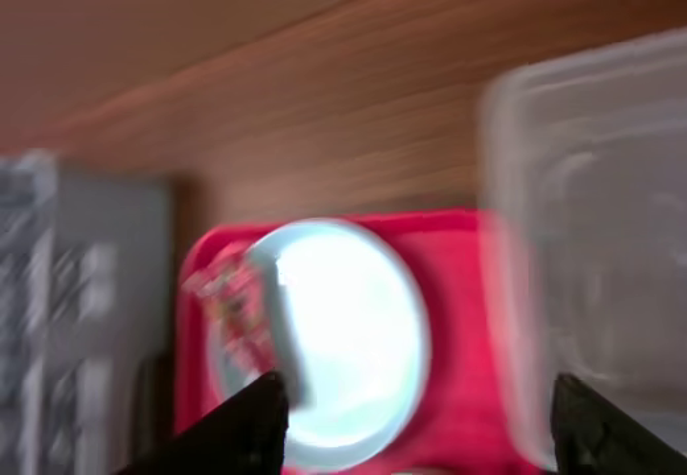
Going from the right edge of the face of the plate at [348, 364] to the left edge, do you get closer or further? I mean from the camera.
further

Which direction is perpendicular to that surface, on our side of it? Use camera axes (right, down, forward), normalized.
x=-0.52, y=-0.05, z=-0.85

